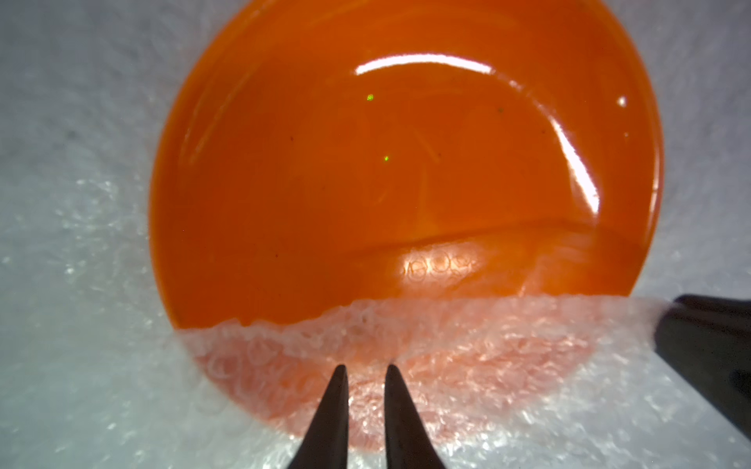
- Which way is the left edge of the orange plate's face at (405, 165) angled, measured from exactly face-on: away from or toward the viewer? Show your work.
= Normal (right, down, forward): x=0.11, y=0.30, z=-0.95
Result: Toward
